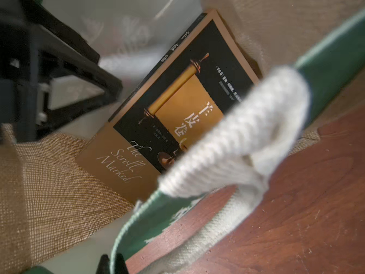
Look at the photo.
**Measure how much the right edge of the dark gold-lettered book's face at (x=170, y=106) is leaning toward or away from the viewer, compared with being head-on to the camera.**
Away from the viewer by 12 degrees

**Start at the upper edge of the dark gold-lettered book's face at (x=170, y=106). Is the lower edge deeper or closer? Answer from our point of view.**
Deeper

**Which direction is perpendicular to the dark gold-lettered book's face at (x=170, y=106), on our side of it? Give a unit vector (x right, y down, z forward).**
(0.24, 0.45, -0.86)

